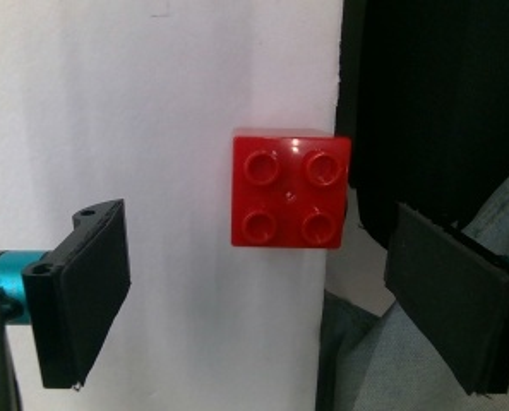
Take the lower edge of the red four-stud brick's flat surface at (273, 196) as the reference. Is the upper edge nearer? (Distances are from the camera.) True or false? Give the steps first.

Normal (right, down, forward): (0.06, 0.18, -0.98)
Result: true

